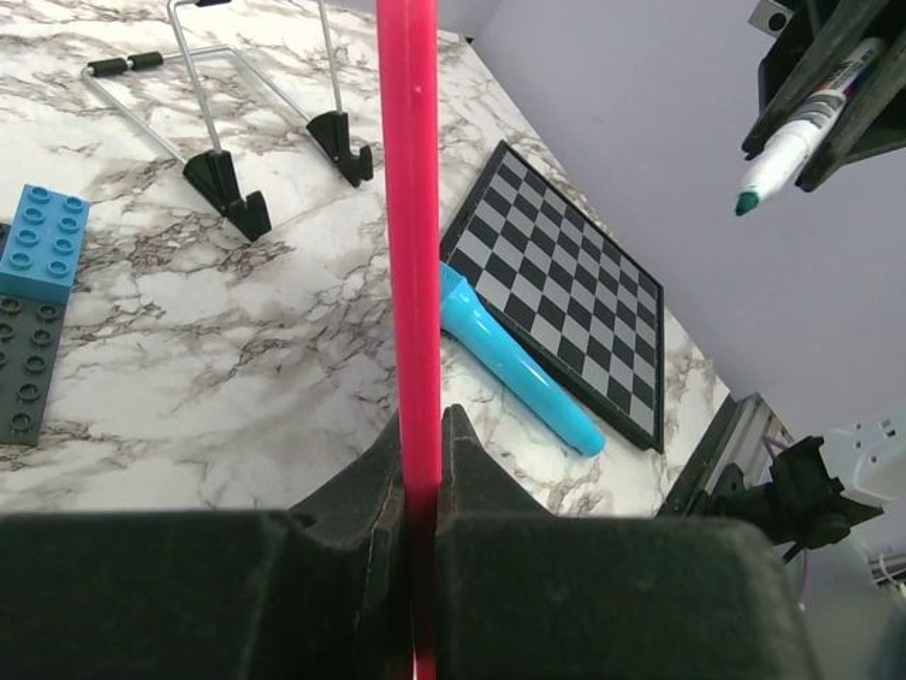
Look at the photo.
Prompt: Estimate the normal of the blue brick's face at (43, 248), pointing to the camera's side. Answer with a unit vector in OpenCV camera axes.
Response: [0.62, -0.48, -0.62]

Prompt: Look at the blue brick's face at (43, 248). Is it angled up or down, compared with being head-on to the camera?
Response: Up.

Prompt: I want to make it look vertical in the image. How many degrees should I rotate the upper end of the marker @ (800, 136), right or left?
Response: Turn it 38° left.

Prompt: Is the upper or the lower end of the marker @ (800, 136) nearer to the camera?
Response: The lower end.

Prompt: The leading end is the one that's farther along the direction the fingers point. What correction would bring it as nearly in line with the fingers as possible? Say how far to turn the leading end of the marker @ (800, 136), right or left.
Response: Turn it 39° left.

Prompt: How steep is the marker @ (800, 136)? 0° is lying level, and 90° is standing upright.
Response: 20°.

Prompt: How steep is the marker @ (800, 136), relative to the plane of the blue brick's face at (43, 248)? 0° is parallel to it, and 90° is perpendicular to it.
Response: 22°.

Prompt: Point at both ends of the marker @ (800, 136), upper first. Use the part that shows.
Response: (877, 38) and (738, 215)

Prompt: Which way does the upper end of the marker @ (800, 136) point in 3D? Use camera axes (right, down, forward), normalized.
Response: [0.64, -0.60, 0.49]

